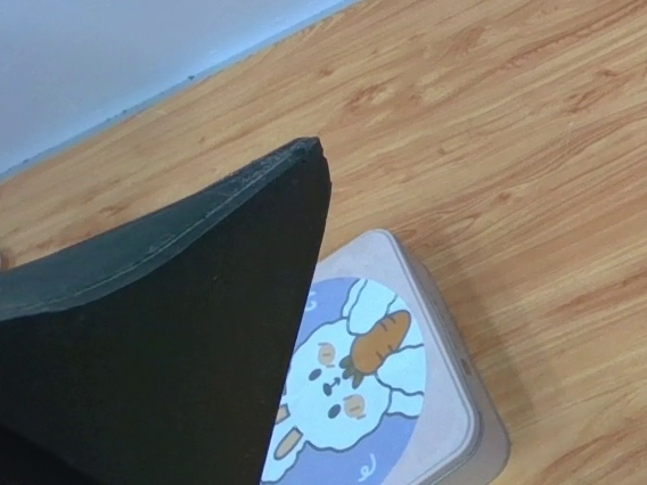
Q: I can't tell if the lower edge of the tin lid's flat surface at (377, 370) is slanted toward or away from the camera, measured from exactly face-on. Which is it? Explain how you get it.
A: Normal (right, down, forward): x=-0.53, y=-0.45, z=-0.72
Result: Toward.
